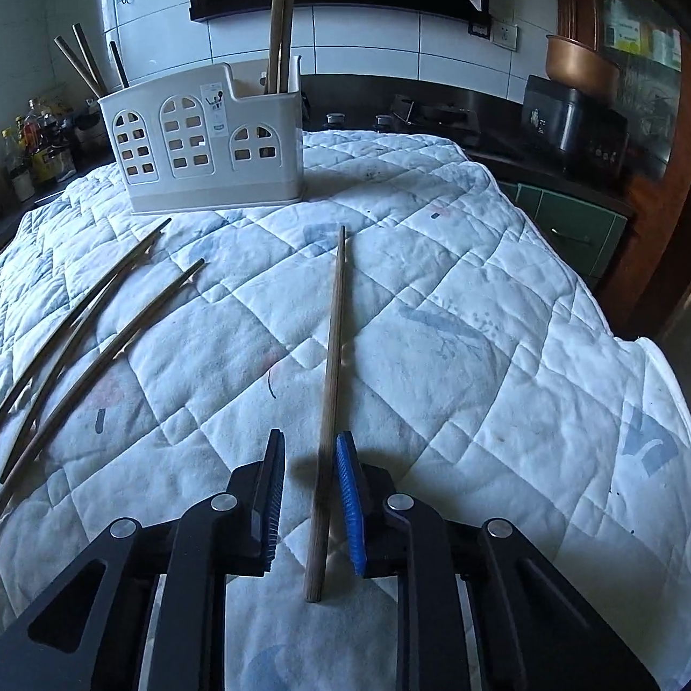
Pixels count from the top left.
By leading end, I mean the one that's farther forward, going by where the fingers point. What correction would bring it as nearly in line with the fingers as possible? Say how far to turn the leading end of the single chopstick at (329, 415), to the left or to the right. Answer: turn it 8° left
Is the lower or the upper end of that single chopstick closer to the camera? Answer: lower
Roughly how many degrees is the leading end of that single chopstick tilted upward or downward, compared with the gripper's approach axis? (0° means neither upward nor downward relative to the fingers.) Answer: 37° up
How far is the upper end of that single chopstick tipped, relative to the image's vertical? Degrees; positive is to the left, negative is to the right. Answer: -5
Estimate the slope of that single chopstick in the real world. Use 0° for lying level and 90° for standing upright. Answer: 0°
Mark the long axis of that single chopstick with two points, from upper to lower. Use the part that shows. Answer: (341, 225) and (311, 603)
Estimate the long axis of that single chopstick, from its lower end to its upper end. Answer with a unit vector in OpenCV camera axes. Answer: [0.03, -0.76, 0.65]
